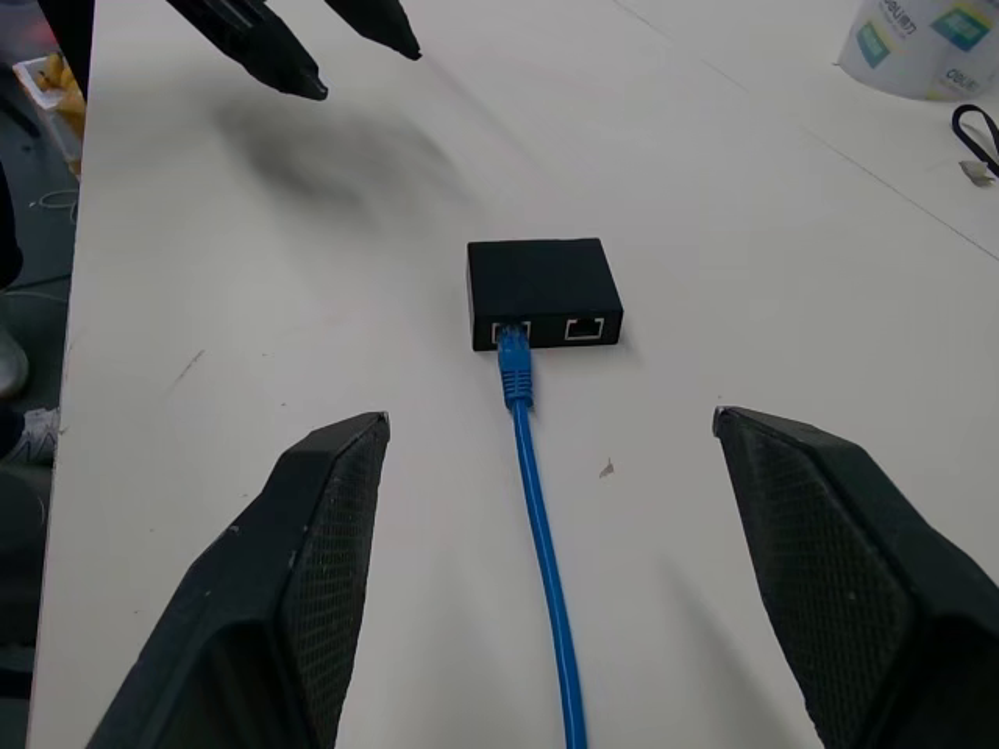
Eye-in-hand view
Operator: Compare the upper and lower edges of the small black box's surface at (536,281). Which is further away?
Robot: Upper
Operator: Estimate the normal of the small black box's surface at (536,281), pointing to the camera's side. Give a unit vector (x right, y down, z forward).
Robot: x=0.03, y=-0.65, z=-0.76
